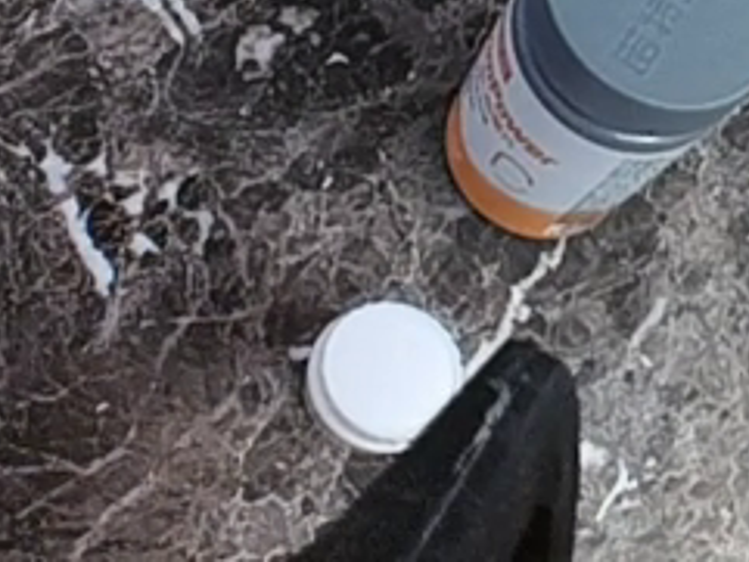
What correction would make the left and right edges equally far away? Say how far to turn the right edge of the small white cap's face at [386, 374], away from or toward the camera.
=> Turn it 6° toward the camera
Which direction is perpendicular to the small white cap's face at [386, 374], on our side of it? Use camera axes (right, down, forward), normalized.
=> [0.10, -0.17, -0.98]
